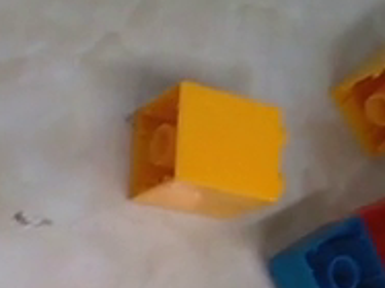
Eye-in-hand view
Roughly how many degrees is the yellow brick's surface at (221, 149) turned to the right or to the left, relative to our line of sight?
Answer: Right by 34°
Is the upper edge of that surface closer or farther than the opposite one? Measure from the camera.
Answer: Farther
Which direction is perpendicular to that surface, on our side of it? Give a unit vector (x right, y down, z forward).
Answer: [0.52, -0.24, -0.82]
